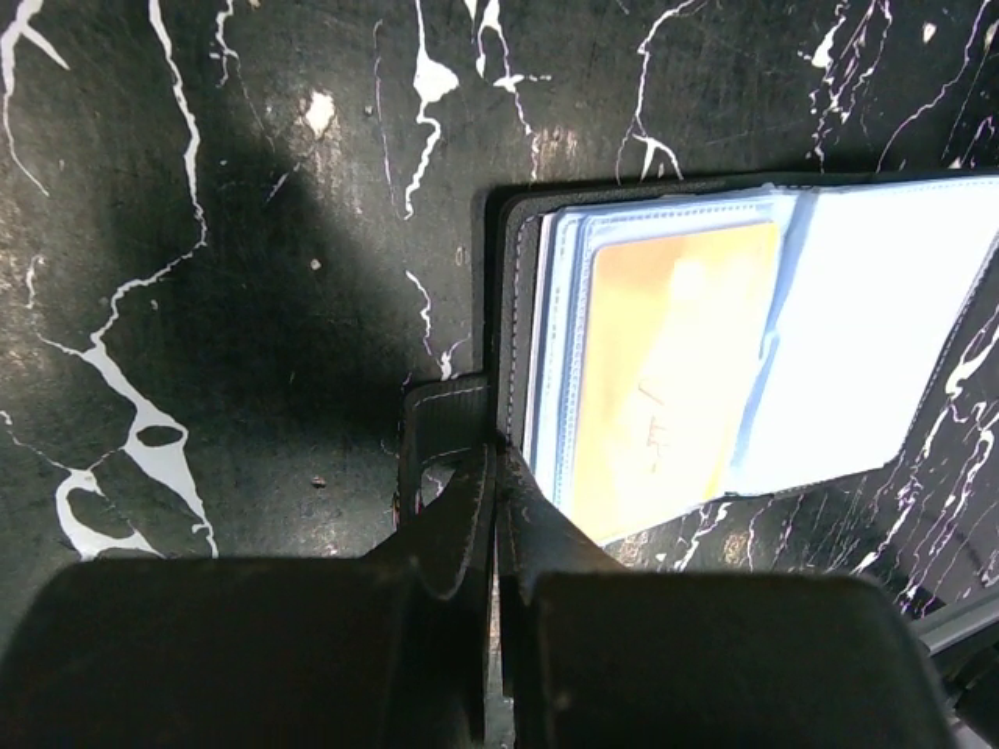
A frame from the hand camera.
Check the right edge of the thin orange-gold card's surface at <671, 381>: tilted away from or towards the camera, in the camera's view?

away

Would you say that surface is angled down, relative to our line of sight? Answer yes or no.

yes

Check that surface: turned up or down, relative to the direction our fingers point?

up

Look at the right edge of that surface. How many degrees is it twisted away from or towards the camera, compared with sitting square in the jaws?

23 degrees away

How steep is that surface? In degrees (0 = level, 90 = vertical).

3 degrees

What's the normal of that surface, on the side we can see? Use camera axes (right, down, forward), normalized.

[0.38, 0.44, -0.81]

